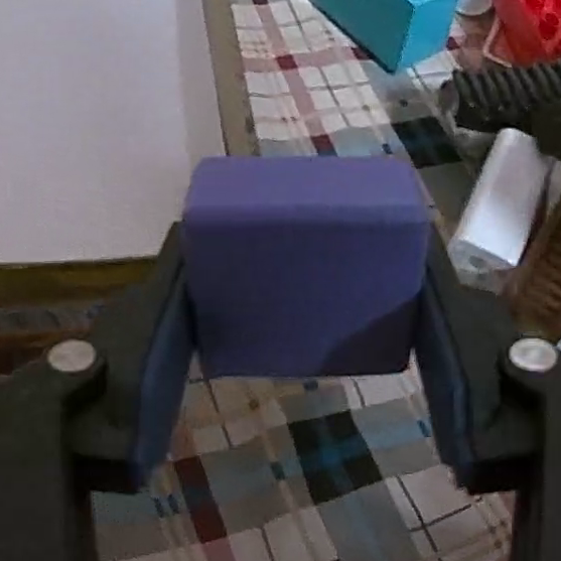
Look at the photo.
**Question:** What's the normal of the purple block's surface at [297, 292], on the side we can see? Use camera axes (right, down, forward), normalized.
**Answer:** x=-0.03, y=0.60, z=-0.80

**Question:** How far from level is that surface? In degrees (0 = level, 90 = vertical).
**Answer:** 65 degrees.

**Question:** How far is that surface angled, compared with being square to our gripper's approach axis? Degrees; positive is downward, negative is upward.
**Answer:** 4

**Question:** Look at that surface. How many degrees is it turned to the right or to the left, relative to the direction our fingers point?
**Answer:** 1 degree left.

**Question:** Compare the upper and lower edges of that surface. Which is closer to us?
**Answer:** Upper.

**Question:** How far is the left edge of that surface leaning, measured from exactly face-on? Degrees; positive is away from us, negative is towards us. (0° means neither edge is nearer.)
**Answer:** 1

